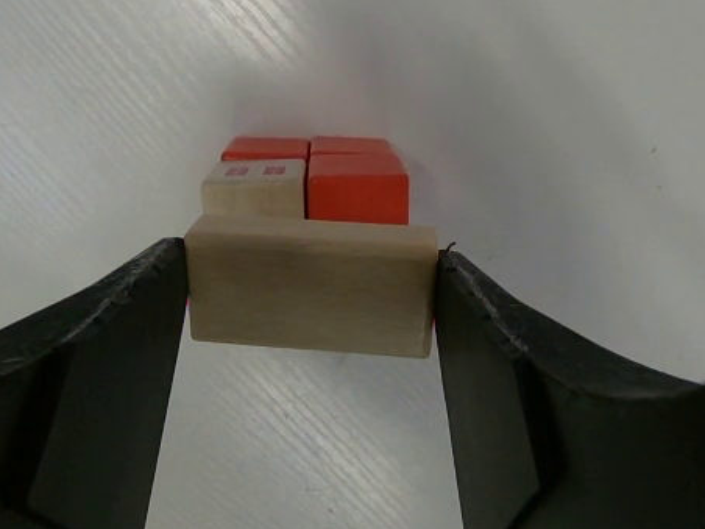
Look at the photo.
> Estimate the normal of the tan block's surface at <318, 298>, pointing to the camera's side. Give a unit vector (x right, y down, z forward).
[-0.04, 0.39, -0.92]
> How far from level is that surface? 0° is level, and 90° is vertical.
5 degrees.
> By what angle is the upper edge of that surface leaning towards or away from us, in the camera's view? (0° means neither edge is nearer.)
26 degrees towards us.
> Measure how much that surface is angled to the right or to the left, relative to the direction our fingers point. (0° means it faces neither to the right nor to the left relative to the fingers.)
4 degrees to the left.
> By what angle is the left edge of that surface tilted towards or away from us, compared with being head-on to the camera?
6 degrees away from us.
